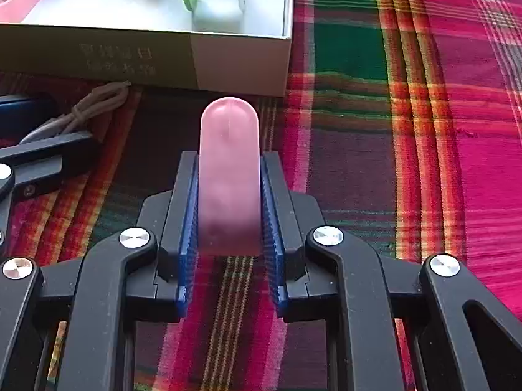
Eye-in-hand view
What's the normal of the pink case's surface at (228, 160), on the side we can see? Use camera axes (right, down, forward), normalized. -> [0.01, -0.23, -0.97]
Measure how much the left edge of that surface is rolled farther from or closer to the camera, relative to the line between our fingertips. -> farther by 5°
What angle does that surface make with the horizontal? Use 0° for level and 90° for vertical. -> 8°
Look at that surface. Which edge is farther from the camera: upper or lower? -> upper
